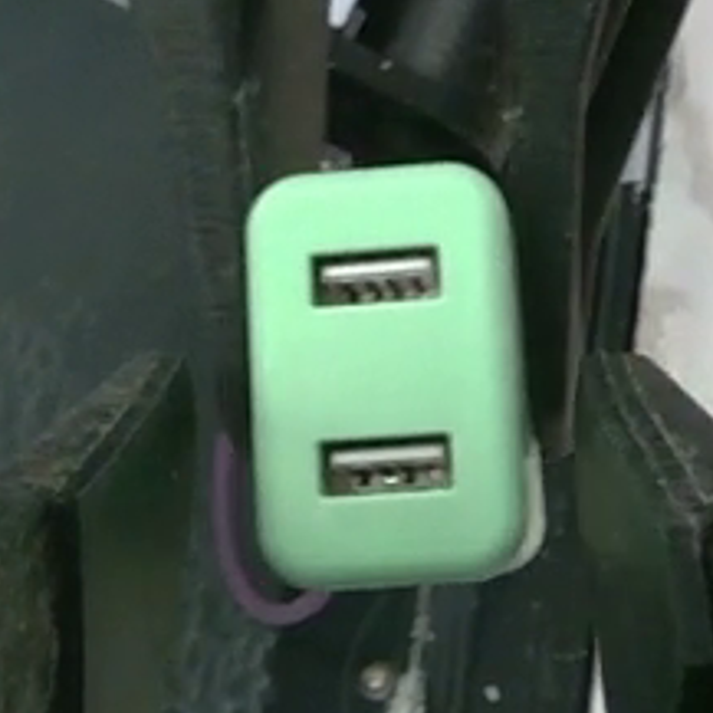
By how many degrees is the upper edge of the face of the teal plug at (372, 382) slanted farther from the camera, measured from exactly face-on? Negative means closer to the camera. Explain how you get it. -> Normal (right, down, forward): [-0.12, -0.12, -0.99]
Result: 6
